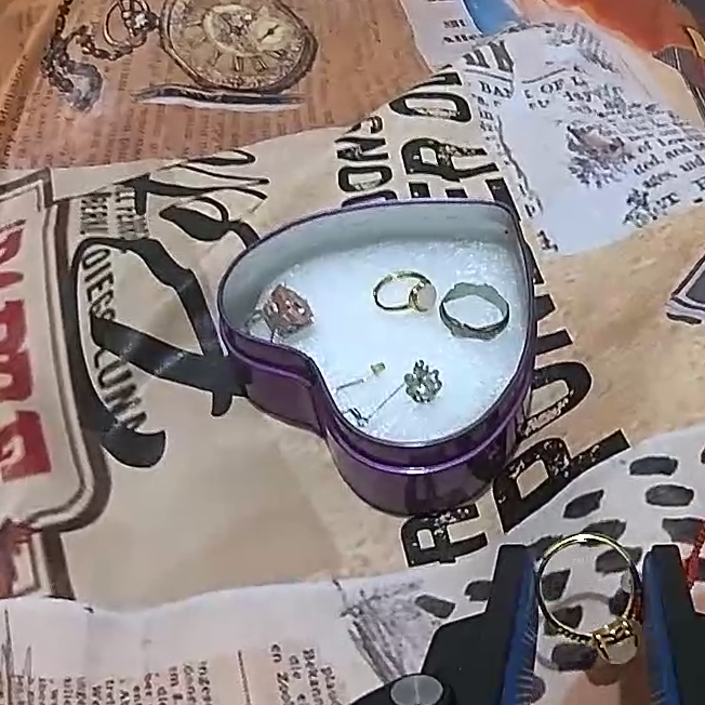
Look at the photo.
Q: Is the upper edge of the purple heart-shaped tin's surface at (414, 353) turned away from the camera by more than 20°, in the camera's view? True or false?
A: True.
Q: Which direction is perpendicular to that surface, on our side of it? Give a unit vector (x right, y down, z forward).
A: x=-0.15, y=-0.65, z=-0.74
